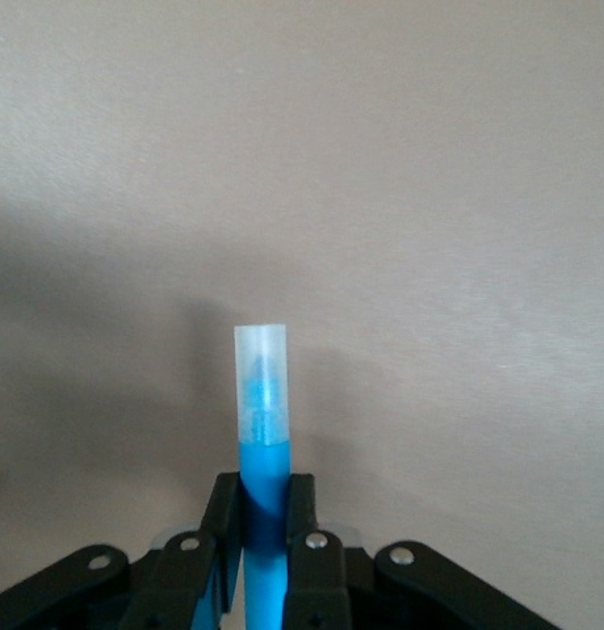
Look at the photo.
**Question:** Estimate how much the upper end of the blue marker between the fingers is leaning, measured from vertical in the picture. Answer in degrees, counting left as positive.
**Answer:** 2

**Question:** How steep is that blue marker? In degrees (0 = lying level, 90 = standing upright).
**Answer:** 2°

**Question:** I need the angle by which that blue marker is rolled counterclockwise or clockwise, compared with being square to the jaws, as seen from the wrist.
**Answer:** counterclockwise by 1°

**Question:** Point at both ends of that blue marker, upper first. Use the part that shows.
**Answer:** 260,325 and 268,629

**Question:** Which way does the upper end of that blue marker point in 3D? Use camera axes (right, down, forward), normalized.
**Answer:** x=-0.03, y=-1.00, z=0.02

